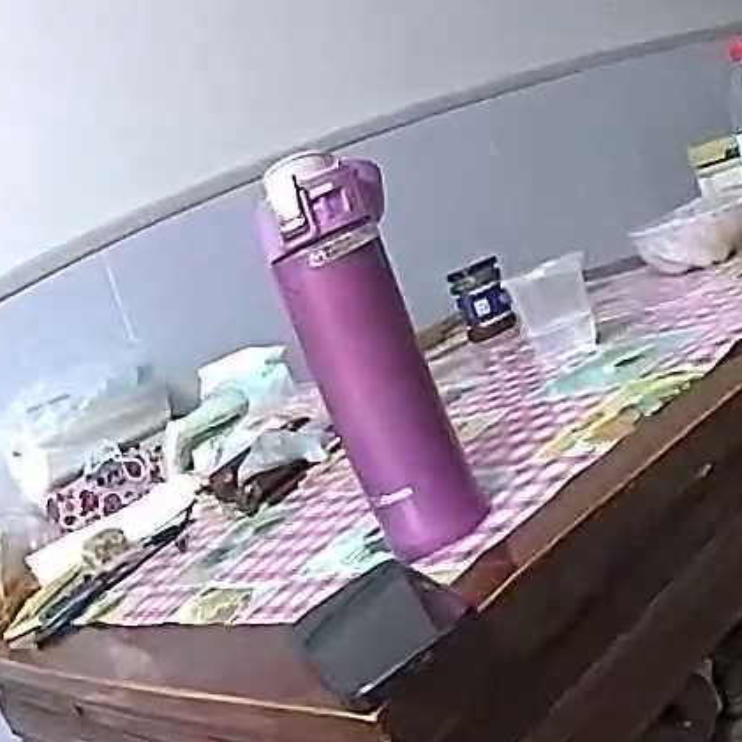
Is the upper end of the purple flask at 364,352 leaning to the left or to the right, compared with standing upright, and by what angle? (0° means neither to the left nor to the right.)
2 deg right
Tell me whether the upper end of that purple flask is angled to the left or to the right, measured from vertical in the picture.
left
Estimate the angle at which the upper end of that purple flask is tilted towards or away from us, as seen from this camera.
5 deg towards
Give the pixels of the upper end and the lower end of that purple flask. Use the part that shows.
301,150 and 443,549
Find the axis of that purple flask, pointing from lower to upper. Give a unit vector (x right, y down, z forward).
x=-0.38, y=-0.92, z=-0.11
